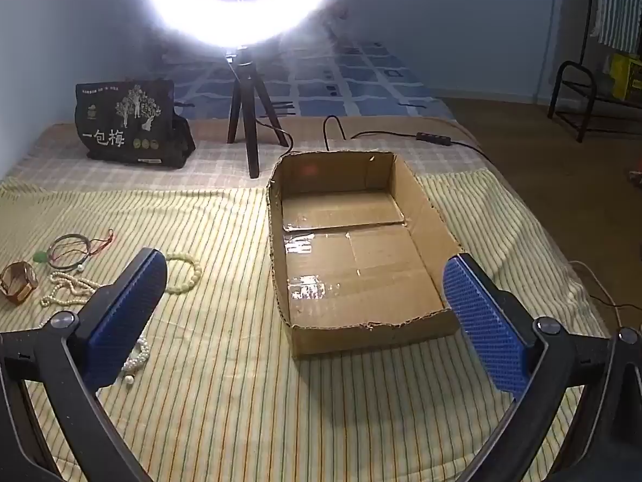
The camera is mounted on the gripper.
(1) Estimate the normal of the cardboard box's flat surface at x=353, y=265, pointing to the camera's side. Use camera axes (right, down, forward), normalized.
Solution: (0.03, -0.71, -0.70)
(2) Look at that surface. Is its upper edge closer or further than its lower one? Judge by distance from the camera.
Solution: further
